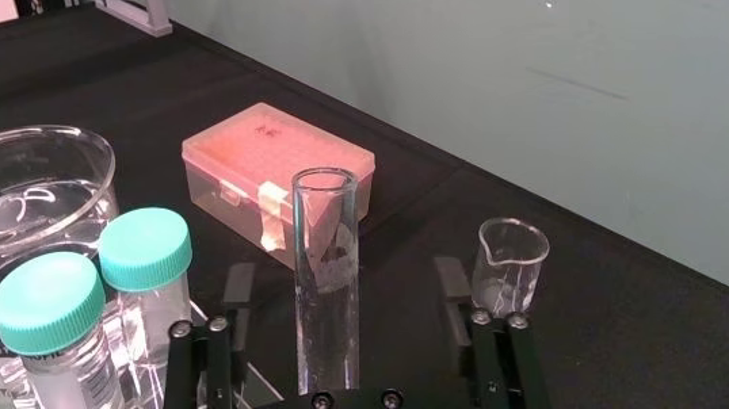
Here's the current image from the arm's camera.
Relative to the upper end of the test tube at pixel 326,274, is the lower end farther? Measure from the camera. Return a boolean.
True
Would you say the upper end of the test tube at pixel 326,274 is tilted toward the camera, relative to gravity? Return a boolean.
False
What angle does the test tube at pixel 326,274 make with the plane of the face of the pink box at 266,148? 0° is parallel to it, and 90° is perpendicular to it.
77 degrees
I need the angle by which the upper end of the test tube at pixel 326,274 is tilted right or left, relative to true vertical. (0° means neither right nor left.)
Left by 2 degrees
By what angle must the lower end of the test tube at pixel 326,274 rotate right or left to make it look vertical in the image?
Turn it left by 1 degree
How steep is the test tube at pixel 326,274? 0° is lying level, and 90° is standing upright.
77 degrees
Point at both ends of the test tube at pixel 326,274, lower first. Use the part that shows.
328,394 and 324,167
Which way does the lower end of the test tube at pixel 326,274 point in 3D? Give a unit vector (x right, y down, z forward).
(-0.01, 0.89, 0.46)
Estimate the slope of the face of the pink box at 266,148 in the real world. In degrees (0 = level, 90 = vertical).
1 degree
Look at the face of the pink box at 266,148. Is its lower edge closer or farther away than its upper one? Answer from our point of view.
Closer
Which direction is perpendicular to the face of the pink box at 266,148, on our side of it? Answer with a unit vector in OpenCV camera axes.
(0.07, -0.76, -0.65)
